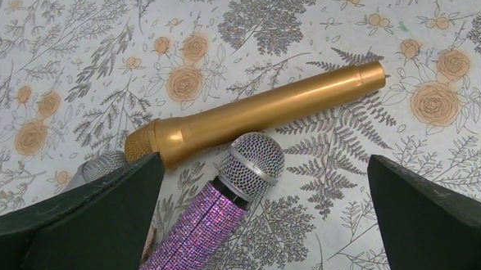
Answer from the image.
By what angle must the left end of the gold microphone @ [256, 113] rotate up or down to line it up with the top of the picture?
turn it 19 degrees up
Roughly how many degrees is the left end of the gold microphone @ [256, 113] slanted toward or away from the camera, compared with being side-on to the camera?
3 degrees away
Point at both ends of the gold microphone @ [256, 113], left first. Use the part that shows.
[126, 157] and [383, 71]
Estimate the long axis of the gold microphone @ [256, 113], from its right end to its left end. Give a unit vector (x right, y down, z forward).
[-0.94, 0.32, 0.11]
